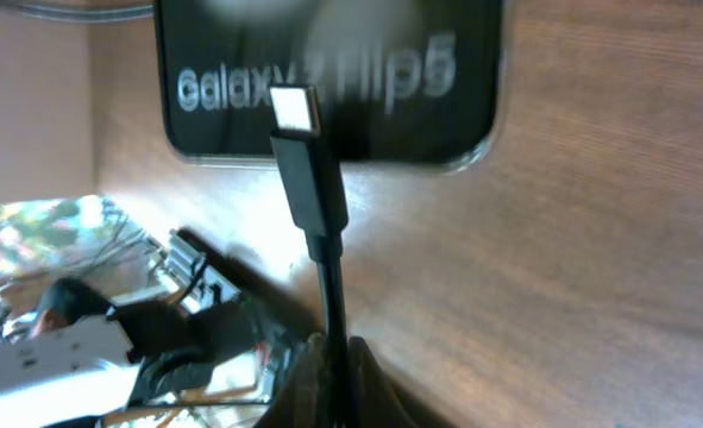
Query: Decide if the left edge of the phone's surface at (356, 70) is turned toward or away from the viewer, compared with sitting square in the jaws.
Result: Away from the viewer.
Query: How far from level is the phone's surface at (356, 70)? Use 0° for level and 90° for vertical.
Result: 12°.
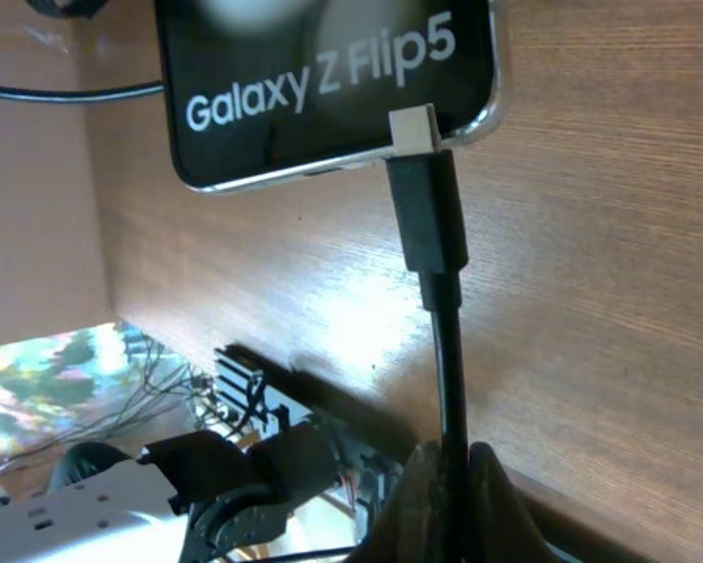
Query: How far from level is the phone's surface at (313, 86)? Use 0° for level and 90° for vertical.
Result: 14°.
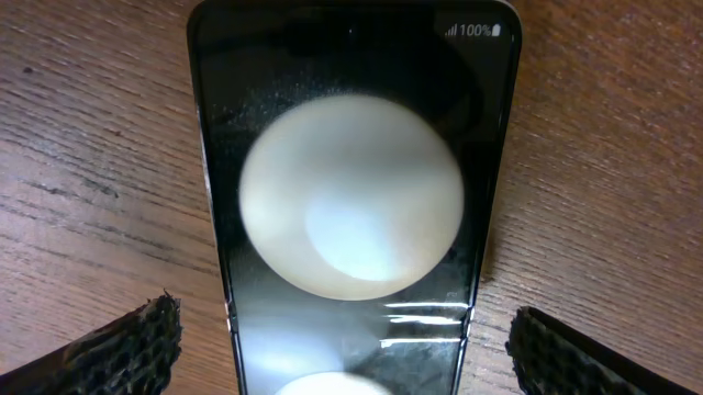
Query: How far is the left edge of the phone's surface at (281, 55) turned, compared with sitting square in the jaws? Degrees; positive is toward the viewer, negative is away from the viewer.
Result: -1
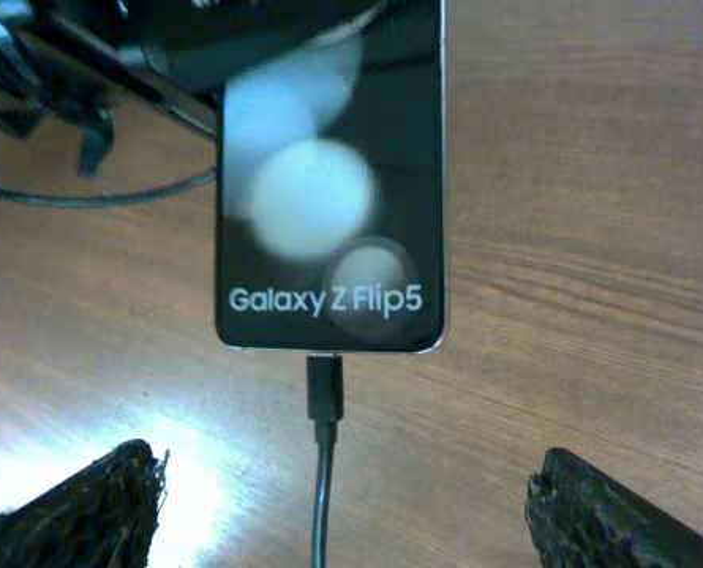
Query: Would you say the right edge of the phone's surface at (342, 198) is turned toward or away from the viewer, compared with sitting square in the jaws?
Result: Toward the viewer.
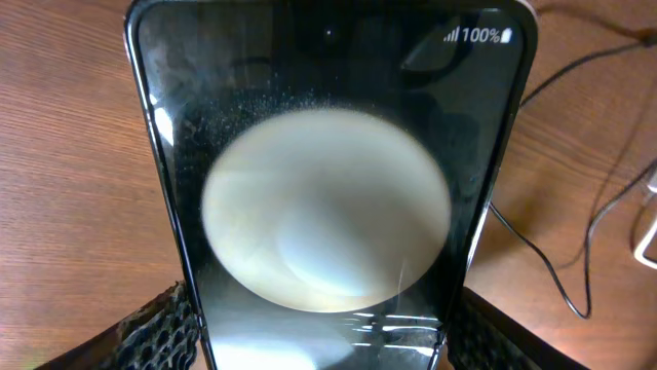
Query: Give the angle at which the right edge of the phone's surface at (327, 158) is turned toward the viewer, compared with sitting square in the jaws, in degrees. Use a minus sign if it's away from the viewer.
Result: -1
